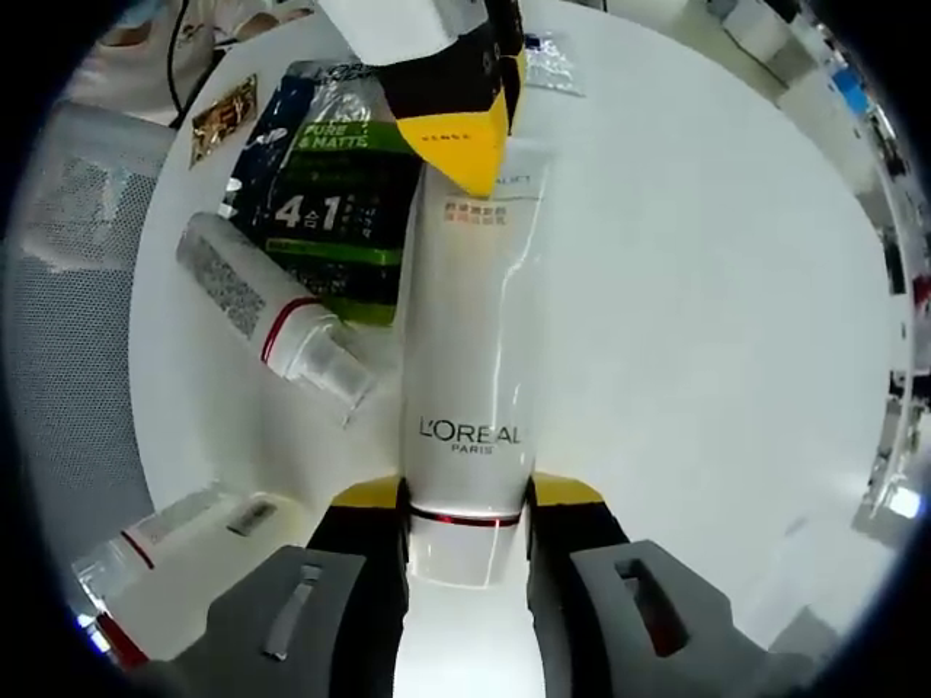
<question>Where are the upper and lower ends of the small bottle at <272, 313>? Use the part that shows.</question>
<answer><196, 214> and <362, 404></answer>
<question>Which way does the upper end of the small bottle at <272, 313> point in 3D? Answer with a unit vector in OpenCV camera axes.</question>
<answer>(-0.74, -0.67, -0.09)</answer>
